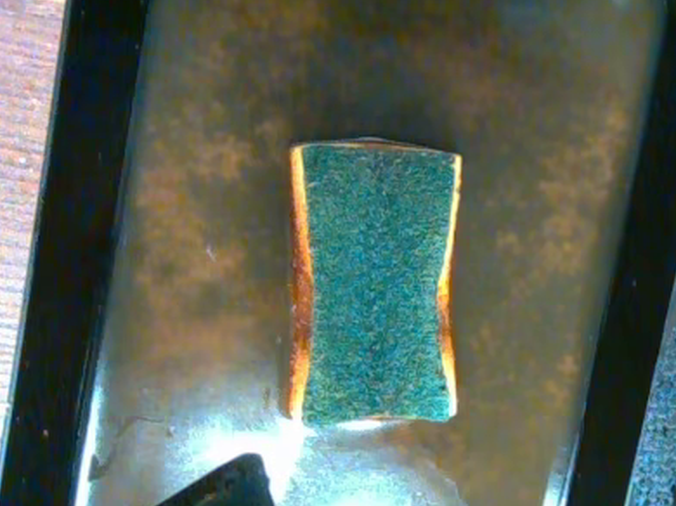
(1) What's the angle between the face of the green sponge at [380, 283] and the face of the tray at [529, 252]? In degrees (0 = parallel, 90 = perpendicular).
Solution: 1°
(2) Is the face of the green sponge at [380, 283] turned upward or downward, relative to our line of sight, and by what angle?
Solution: Down by 6°
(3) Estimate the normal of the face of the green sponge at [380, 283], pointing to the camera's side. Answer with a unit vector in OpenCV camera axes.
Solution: (-0.01, 0.06, -1.00)
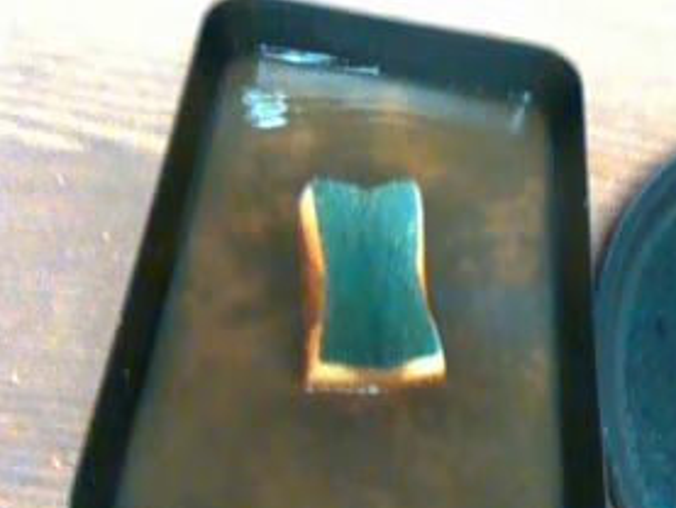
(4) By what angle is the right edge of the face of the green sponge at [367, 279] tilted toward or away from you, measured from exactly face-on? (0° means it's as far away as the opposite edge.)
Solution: Away by 6°
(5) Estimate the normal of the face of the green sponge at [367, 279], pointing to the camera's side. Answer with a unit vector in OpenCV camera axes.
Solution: (0.06, -0.50, -0.87)
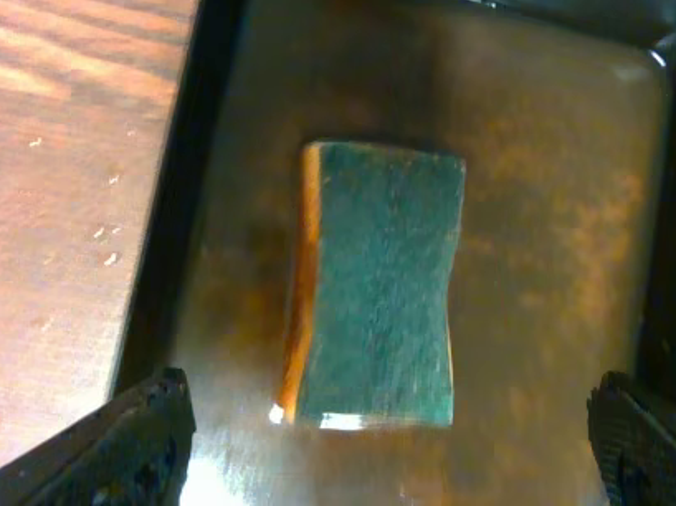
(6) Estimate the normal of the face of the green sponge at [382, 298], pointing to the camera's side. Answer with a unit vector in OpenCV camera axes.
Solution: (0.05, 0.01, -1.00)
